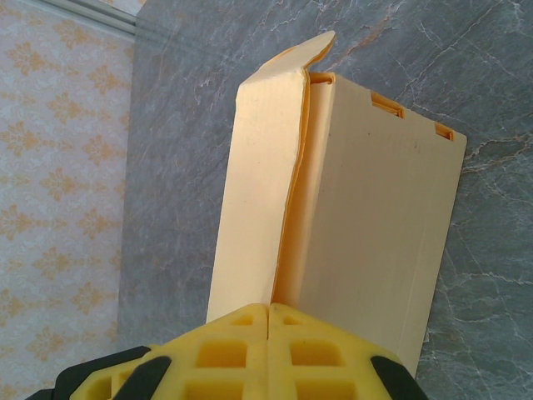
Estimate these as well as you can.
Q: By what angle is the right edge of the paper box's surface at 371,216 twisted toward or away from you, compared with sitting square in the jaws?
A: away from me by 38 degrees
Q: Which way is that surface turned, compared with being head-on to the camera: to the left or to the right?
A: to the right
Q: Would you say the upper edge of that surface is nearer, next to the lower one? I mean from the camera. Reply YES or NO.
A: YES
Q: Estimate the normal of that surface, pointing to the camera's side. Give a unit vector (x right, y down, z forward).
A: [0.60, 0.18, -0.78]
